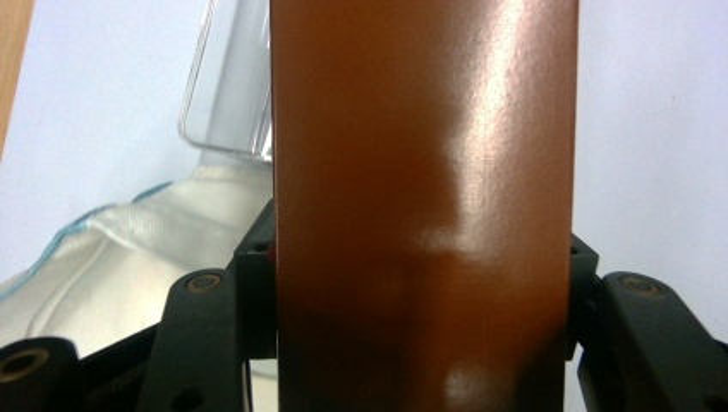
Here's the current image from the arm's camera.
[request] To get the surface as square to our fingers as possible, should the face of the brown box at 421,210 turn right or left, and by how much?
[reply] turn it right by 1 degree
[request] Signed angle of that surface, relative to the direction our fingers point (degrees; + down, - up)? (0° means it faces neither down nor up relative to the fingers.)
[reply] -13
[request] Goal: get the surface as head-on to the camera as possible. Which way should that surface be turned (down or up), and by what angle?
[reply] turn it up by 5 degrees
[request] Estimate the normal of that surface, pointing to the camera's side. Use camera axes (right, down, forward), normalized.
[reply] x=-0.02, y=0.08, z=-1.00
